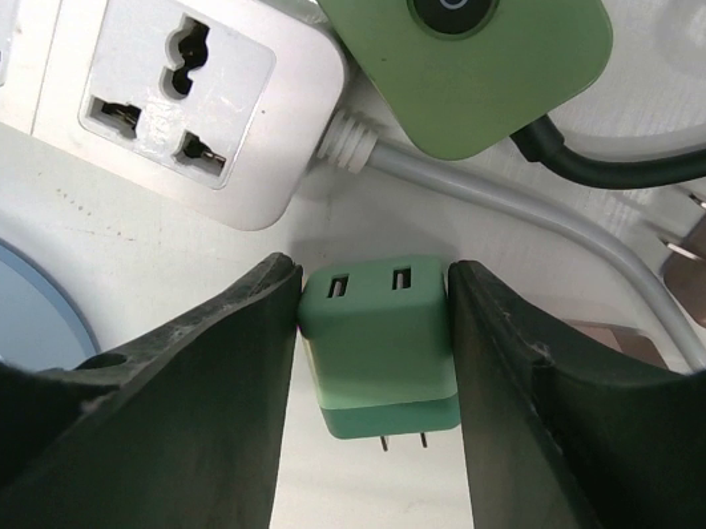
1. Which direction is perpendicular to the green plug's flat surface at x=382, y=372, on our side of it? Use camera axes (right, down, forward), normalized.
[-0.11, 0.49, -0.87]
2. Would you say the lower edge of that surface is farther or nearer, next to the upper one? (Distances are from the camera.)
Farther
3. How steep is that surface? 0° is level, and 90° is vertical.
1 degree
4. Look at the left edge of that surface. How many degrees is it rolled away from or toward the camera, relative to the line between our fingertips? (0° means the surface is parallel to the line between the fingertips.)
Away by 3 degrees
